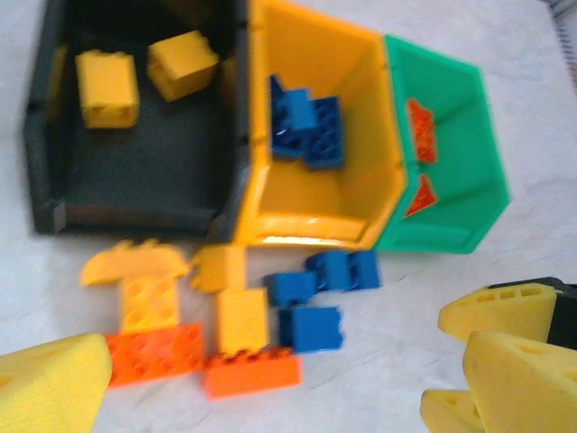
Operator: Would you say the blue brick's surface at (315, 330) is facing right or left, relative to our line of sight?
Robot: Right
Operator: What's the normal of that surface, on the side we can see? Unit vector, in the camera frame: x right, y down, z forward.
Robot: (0.40, -0.26, -0.88)
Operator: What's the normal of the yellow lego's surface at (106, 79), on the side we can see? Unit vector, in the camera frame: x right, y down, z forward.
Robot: (0.42, -0.25, -0.87)
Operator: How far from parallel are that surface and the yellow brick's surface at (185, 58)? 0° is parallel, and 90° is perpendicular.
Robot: 1 degree
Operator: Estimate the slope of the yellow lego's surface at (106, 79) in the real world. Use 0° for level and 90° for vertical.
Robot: 0 degrees
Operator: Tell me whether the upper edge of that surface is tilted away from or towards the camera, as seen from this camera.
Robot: Away from the camera
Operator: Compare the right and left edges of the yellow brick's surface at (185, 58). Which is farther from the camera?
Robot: The right edge
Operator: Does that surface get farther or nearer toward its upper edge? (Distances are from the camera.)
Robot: Farther
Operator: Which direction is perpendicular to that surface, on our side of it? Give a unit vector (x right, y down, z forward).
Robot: (0.40, -0.24, -0.88)
